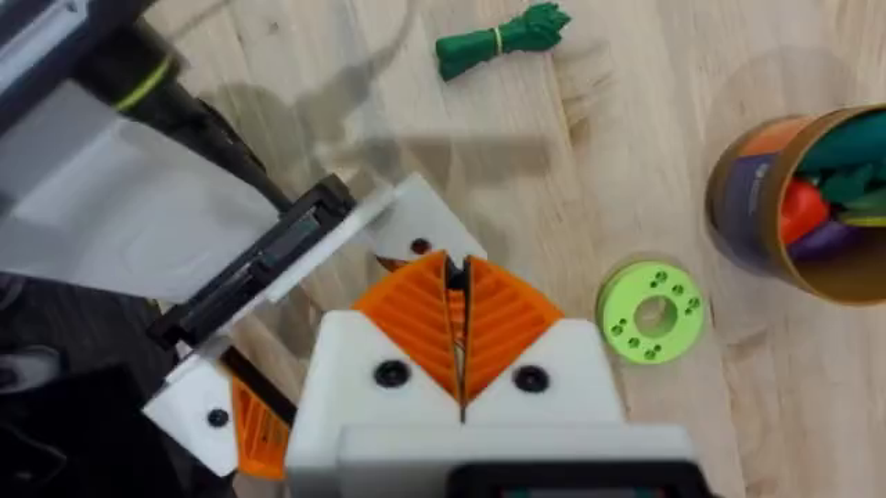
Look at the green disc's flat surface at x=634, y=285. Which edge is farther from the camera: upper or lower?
Lower
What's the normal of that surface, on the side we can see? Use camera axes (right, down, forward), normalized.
(0.06, 0.19, -0.98)
